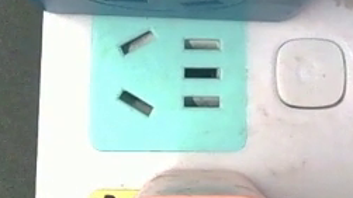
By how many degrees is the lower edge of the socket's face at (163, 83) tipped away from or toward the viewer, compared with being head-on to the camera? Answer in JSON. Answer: {"direction": "toward", "degrees": 3}
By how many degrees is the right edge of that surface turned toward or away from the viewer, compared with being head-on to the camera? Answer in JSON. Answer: {"direction": "toward", "degrees": 2}
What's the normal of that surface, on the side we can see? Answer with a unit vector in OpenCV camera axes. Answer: x=-0.02, y=-0.02, z=-1.00
